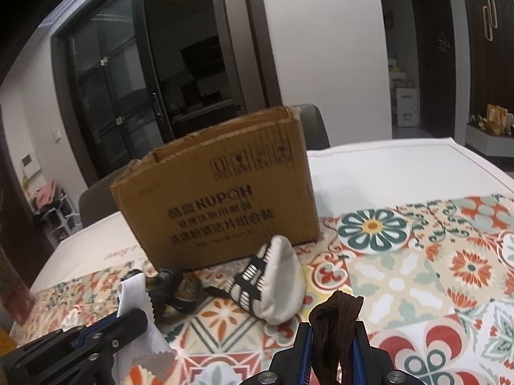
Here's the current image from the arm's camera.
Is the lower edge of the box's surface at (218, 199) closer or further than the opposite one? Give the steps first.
Normal (right, down, forward): x=-0.05, y=0.44, z=-0.90
Result: further

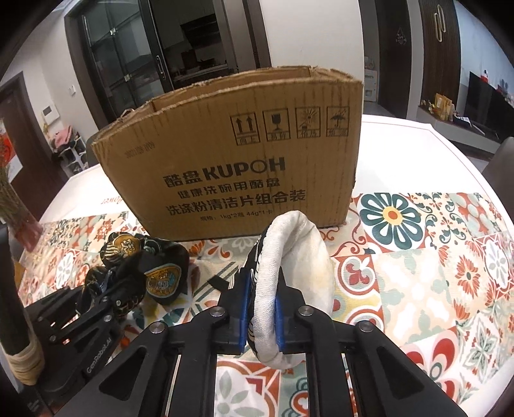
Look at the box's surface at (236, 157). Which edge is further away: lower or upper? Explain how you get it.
Normal (right, down, forward): x=-0.01, y=0.71, z=-0.70
Result: the lower edge

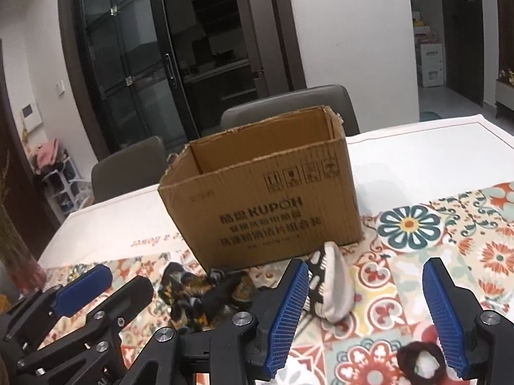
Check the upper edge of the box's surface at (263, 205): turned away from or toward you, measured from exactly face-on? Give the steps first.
Normal (right, down, forward): x=-0.08, y=0.54, z=-0.84
Result: toward me

